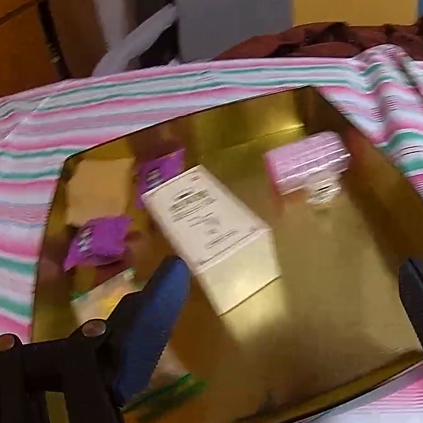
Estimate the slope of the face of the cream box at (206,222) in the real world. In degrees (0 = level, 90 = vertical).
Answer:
5°
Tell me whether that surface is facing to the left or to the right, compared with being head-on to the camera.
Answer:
Left
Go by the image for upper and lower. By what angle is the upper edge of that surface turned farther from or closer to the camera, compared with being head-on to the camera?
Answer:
46° farther
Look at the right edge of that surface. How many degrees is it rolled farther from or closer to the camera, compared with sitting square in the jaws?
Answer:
5° closer
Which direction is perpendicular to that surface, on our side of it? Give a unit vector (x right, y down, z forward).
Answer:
[-0.23, -0.72, -0.66]
